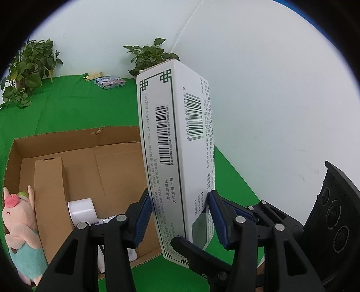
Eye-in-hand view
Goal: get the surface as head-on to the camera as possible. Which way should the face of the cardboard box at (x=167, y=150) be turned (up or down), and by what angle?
turn it 11 degrees up
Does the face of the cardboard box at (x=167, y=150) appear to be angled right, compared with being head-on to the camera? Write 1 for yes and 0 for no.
0
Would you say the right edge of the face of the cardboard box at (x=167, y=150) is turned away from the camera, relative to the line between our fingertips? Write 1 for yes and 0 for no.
0
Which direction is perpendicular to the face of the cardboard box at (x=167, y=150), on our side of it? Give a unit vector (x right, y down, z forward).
x=-0.49, y=0.12, z=-0.86
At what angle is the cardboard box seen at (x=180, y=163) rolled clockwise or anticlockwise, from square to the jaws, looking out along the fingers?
7 degrees anticlockwise
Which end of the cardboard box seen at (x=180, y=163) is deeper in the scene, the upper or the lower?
lower
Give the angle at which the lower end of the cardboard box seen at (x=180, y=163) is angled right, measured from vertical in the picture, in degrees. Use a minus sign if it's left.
6
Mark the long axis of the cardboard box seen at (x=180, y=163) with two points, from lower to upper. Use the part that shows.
(x=192, y=265) and (x=169, y=59)
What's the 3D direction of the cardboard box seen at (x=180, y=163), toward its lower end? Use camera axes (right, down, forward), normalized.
x=0.11, y=0.99, z=0.10
